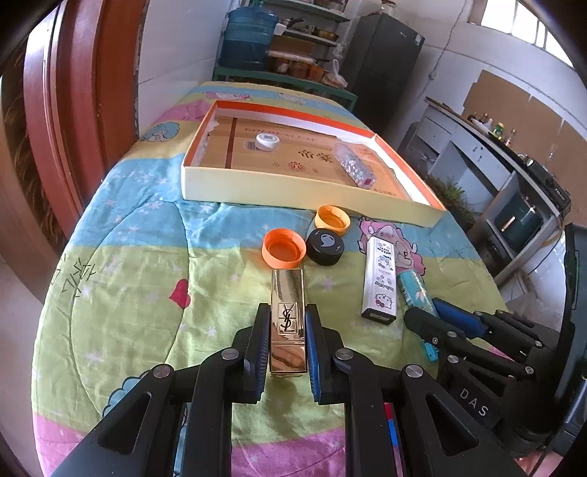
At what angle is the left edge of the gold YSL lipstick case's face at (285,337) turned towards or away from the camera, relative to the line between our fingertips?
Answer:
1° away.
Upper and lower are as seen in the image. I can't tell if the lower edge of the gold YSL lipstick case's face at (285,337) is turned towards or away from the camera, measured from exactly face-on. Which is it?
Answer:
Towards.
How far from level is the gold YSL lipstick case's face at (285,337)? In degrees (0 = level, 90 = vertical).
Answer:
16°.
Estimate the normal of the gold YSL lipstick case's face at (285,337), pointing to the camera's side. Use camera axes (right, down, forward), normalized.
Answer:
(0.02, -0.58, -0.82)
